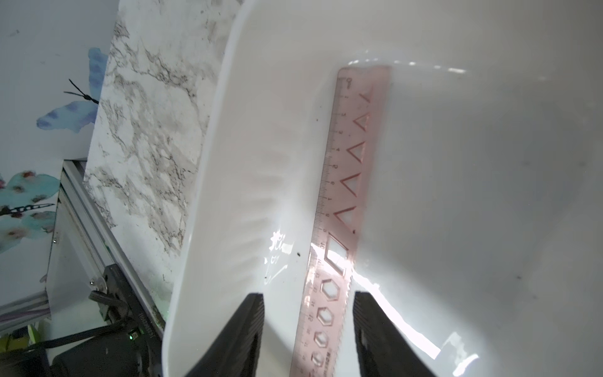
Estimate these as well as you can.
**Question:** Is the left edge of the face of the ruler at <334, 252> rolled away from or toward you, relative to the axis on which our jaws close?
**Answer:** Away from me.

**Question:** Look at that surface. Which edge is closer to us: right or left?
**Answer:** The right edge.

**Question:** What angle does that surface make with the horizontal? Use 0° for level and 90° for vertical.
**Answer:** 1°.

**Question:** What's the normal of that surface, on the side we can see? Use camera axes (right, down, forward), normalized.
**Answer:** (-0.47, 0.06, -0.88)

